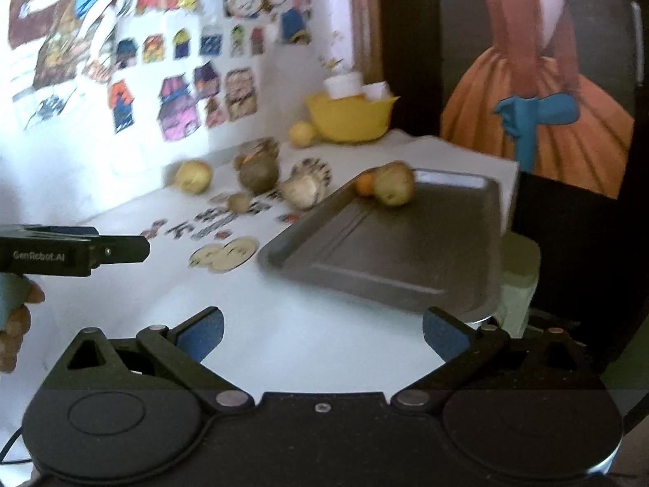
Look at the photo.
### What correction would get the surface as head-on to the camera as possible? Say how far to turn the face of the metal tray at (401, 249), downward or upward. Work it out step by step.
Normal (right, down, forward): x=-0.08, y=-0.85, z=-0.52
Result: turn it down by 57 degrees

